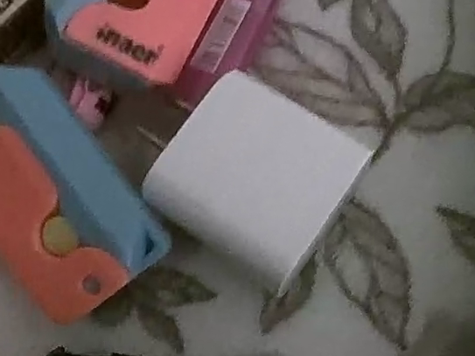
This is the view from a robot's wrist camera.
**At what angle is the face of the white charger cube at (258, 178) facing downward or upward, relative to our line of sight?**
18° up

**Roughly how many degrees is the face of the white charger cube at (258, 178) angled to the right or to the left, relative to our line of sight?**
3° left

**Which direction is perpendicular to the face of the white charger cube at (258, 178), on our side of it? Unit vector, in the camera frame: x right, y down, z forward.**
(-0.09, -0.32, -0.94)

